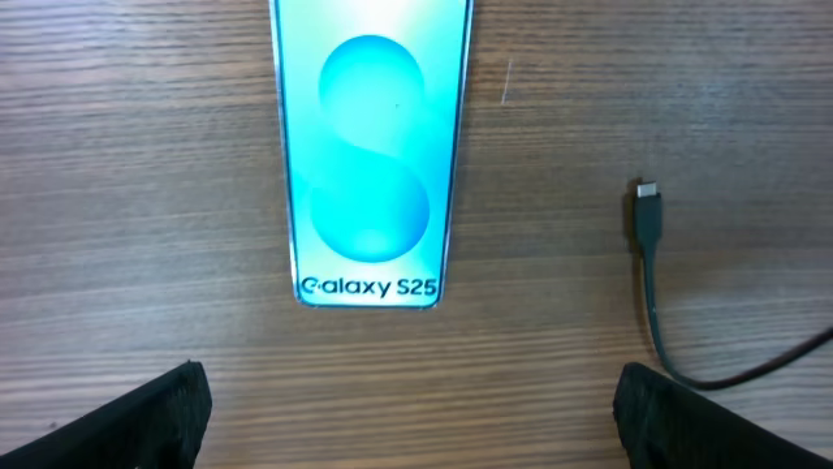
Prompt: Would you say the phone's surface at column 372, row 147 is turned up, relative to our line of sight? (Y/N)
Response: N

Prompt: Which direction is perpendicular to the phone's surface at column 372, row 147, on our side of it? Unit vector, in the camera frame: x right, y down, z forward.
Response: x=0.05, y=0.44, z=-0.90

